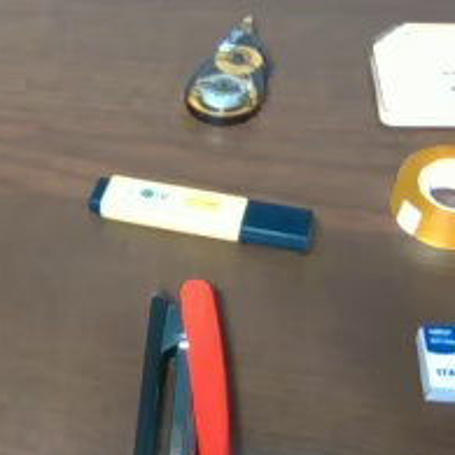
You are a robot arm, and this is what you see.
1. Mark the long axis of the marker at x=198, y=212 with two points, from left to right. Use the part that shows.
x=91, y=193 and x=312, y=232
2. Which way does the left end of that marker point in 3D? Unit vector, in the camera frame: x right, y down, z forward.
x=-0.97, y=-0.19, z=0.13
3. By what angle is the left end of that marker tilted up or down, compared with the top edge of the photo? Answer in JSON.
{"direction": "up", "degrees": 10}
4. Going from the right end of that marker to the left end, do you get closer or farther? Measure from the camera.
Farther
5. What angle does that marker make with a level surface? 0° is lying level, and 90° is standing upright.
2°
